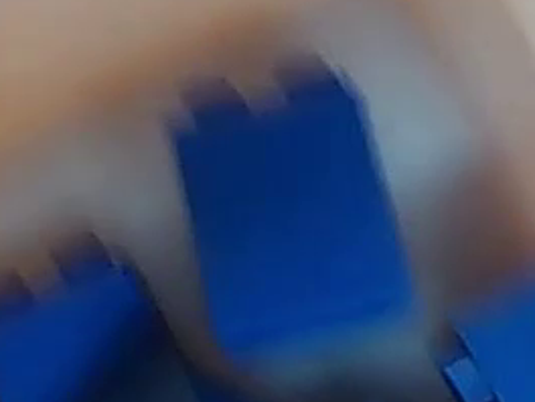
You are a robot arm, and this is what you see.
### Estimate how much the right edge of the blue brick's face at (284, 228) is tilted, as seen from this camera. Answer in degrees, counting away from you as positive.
-4

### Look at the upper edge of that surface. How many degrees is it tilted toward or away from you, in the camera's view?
8° away

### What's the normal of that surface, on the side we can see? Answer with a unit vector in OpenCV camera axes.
(-0.08, -0.16, -0.98)

